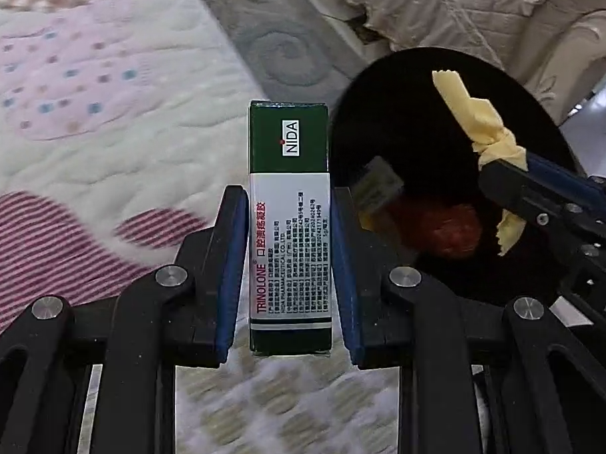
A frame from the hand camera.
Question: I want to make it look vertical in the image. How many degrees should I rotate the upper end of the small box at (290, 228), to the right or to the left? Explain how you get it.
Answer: Ends: upper (286, 100); lower (293, 354)
Result: Turn it 2 degrees right

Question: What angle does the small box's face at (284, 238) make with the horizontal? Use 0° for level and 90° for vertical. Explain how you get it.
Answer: Normal (right, down, forward): (0.06, 0.05, -1.00)
Up: (0.22, -0.23, -0.95)
Result: 19 degrees

